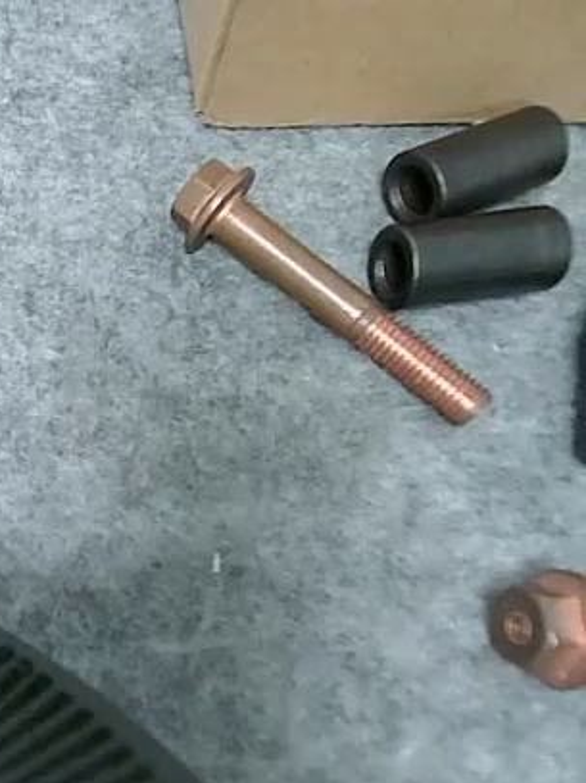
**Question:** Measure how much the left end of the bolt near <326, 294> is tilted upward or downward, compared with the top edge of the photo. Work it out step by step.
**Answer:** Ends: left <186, 182>; right <476, 414>
Result: up by 39 degrees

